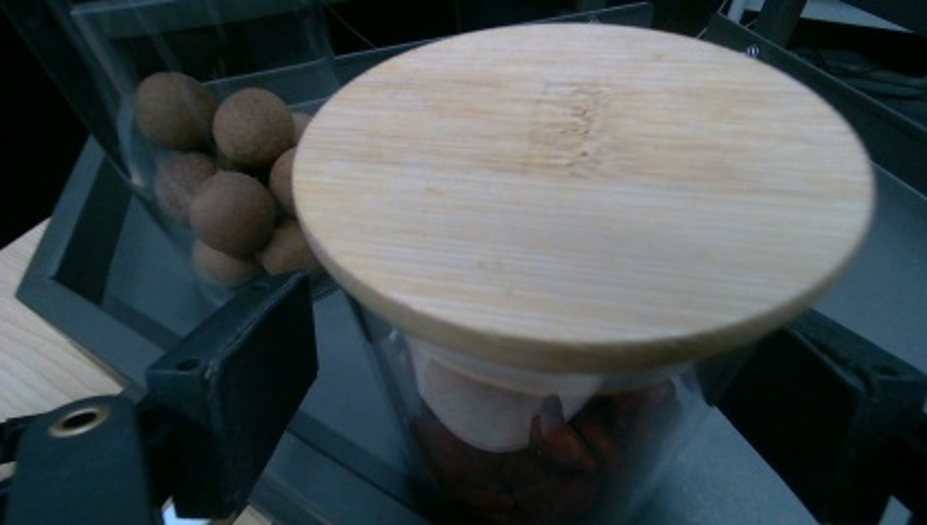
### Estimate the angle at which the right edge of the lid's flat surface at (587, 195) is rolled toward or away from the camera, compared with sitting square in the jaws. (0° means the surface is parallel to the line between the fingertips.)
4 degrees toward the camera

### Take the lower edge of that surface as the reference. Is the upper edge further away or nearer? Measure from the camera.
Further away

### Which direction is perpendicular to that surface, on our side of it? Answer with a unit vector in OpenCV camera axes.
x=-0.07, y=-0.67, z=-0.74

